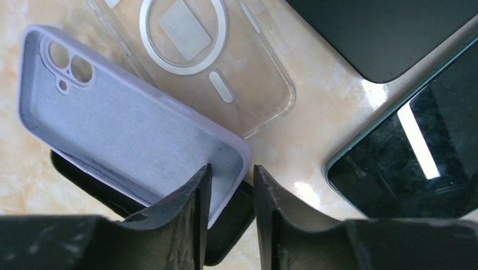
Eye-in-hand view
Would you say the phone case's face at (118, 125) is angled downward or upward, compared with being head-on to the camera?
down

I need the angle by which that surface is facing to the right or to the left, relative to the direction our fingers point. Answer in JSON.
{"direction": "left", "degrees": 16}

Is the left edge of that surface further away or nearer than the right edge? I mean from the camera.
further away

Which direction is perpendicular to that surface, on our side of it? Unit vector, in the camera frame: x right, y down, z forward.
(-0.23, 0.34, -0.91)

